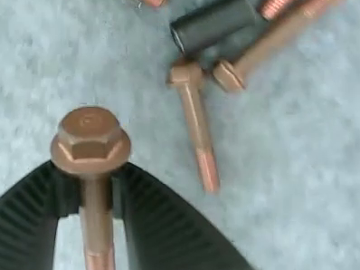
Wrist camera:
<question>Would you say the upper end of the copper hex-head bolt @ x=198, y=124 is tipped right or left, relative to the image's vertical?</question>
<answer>left</answer>
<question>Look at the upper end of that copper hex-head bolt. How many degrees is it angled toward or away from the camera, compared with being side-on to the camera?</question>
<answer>33° toward</answer>
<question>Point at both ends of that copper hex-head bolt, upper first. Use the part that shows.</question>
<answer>x=183, y=59 and x=213, y=192</answer>
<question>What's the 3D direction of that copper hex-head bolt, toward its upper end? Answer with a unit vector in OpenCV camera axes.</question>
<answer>x=-0.20, y=-0.82, z=-0.54</answer>
